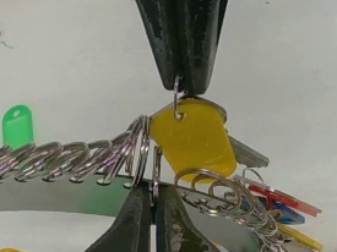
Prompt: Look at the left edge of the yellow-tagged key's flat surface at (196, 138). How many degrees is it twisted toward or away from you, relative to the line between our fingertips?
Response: 2 deg toward

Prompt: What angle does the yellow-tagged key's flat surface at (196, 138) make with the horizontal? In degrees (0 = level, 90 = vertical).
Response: 76 deg

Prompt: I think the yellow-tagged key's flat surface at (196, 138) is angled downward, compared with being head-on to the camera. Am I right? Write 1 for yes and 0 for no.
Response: 1

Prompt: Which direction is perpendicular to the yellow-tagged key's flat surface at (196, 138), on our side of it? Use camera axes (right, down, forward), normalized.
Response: [0.05, 0.69, -0.72]

